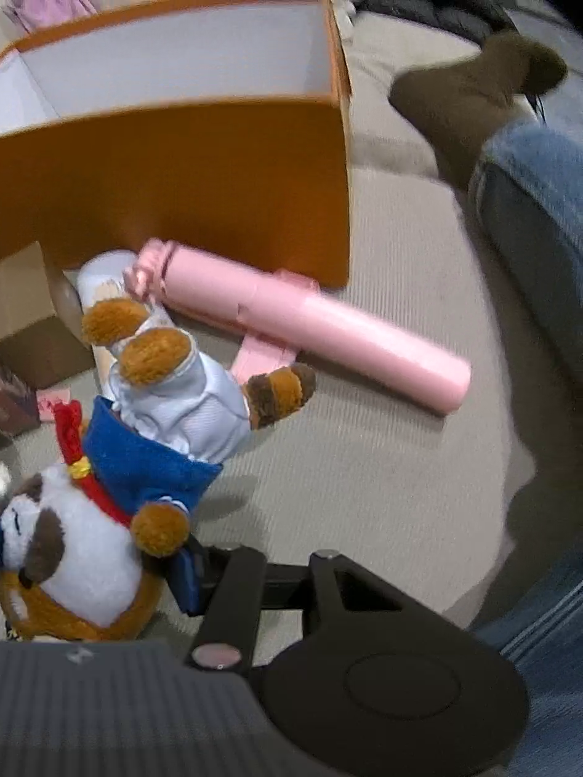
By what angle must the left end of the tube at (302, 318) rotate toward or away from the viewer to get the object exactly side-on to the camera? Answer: Turn it toward the viewer by 7°
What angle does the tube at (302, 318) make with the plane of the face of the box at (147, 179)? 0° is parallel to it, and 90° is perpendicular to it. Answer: 9°
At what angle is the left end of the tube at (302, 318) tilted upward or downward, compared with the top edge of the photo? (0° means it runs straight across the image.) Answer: Up by 21°
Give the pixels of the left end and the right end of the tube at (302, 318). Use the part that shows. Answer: (129, 261) and (466, 392)
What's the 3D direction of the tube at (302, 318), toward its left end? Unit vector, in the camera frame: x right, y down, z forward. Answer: (-0.92, -0.37, 0.07)
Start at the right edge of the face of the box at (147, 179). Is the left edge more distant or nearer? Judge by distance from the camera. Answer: More distant
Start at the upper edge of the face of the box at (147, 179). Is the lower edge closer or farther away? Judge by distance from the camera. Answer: Farther away
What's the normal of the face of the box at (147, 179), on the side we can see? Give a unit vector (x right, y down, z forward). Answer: (-0.22, 0.87, -0.45)
